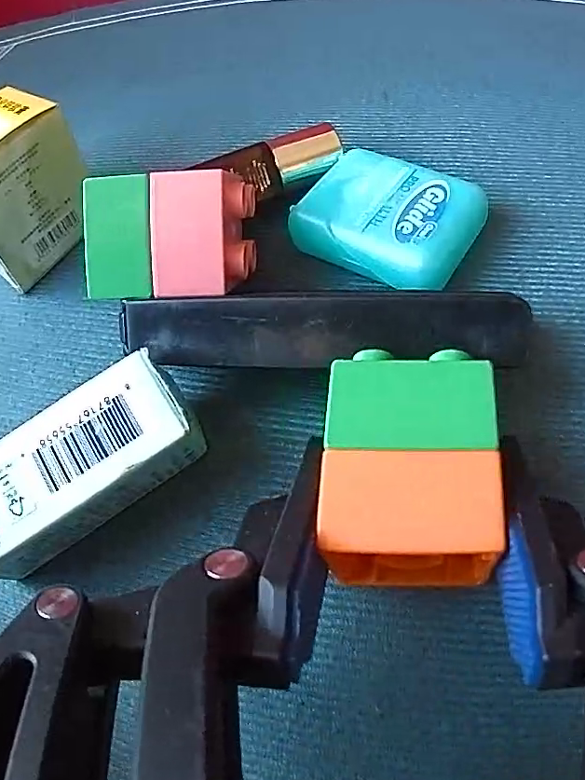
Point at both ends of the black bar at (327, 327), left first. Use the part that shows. (121, 338) and (534, 316)
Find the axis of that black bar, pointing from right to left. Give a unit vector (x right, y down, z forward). x=-0.97, y=0.03, z=0.26
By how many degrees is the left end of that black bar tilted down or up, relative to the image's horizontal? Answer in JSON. {"direction": "down", "degrees": 3}
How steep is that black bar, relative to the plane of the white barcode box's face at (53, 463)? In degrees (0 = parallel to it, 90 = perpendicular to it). 11 deg.
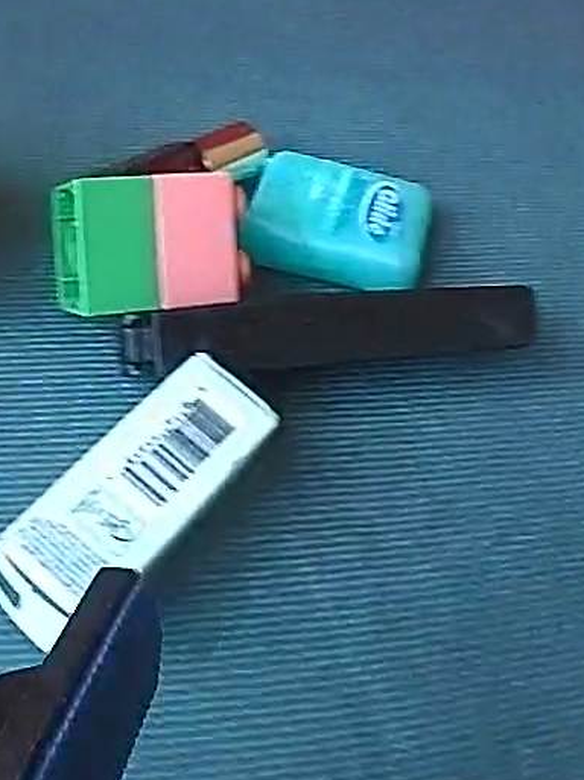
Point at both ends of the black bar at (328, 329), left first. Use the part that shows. (120, 344) and (535, 316)
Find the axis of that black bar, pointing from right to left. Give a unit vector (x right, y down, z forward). x=-0.97, y=0.08, z=-0.21
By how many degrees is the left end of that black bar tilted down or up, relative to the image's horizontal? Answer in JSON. {"direction": "down", "degrees": 4}
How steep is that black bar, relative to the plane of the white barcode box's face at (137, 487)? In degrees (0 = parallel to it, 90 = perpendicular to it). 9 deg.
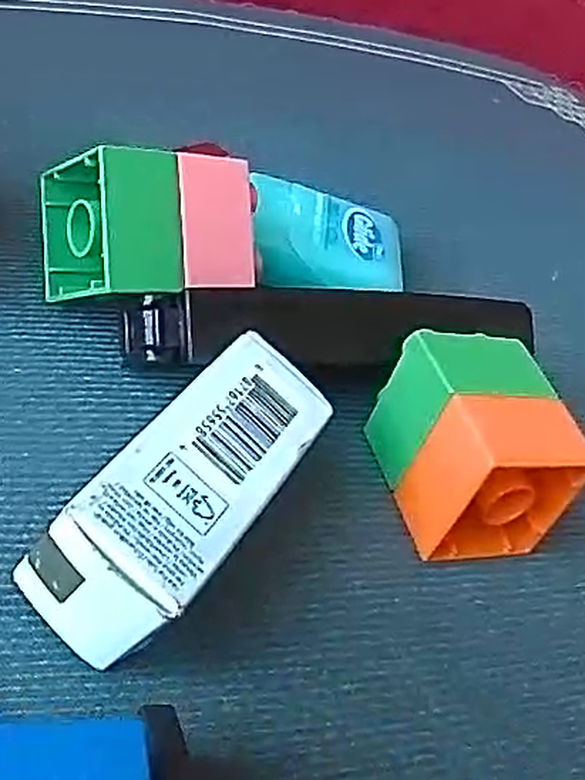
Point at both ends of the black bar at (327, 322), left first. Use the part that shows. (120, 334) and (533, 317)
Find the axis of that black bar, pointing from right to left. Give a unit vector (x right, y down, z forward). x=-0.88, y=0.08, z=-0.47
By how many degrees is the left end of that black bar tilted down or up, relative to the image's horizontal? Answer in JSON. {"direction": "down", "degrees": 2}
